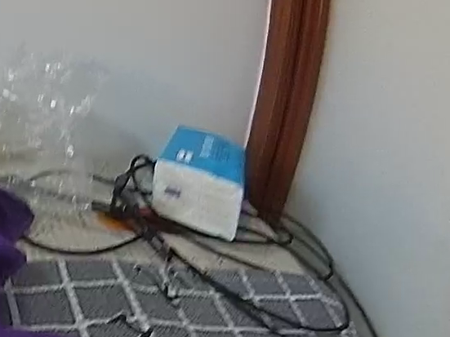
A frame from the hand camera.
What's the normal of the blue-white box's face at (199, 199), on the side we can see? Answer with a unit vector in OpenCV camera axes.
(-0.06, 0.27, -0.96)

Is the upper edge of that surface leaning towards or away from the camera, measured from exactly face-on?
Towards.

